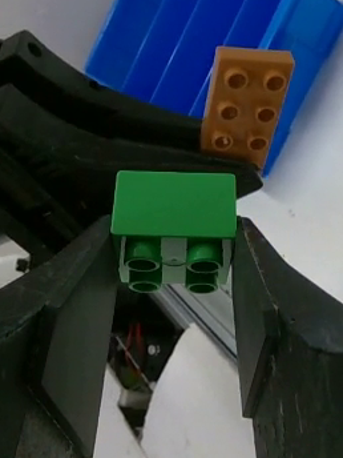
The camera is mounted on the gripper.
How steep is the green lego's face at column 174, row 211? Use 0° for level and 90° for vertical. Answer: 51 degrees
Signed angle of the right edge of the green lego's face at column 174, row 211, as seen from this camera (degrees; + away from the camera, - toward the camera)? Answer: 1
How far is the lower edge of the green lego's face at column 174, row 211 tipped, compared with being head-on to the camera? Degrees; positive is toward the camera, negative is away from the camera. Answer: 35
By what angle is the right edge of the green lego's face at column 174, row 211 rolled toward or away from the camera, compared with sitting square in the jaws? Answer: 3 degrees away from the camera
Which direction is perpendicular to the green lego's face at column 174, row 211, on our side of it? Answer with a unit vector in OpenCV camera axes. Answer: x=0.00, y=-0.54, z=-0.84
